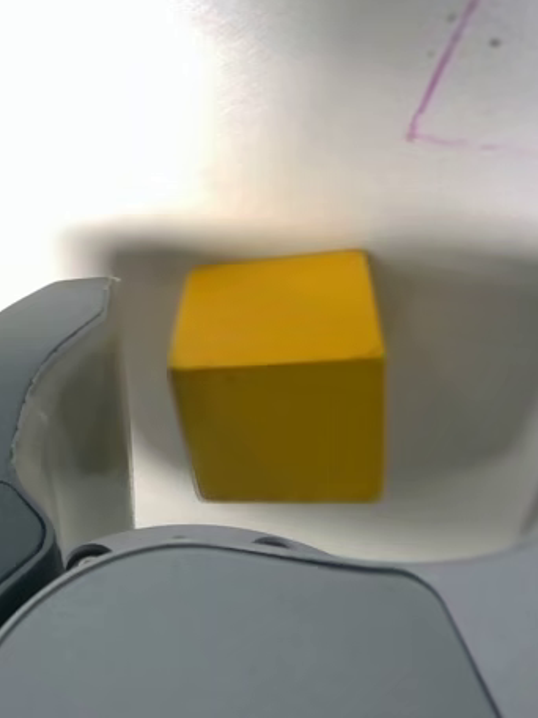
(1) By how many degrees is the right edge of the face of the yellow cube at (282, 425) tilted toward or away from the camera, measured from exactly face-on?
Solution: away from the camera by 3 degrees
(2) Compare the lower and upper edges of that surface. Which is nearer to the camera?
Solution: the upper edge
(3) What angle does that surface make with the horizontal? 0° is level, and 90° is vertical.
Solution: 5 degrees
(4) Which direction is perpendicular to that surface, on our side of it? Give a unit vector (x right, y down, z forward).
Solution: (0.04, 0.55, -0.83)
